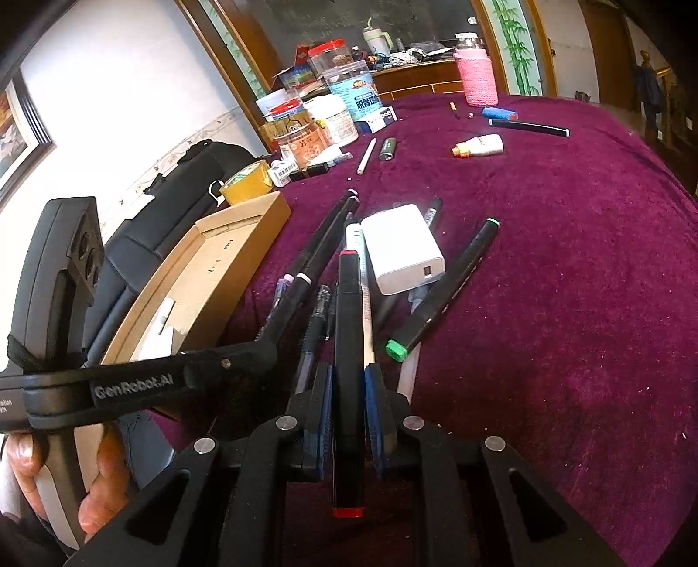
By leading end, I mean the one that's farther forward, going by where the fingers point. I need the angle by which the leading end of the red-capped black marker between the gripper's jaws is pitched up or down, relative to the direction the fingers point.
38° up
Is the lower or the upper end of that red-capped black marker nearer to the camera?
lower
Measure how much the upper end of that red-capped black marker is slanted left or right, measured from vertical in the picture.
1° right
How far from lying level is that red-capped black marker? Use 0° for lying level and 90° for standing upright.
2°
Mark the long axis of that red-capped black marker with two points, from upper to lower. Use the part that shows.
(351, 228) and (346, 517)
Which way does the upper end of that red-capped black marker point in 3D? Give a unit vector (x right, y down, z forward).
(0.01, -0.76, 0.65)
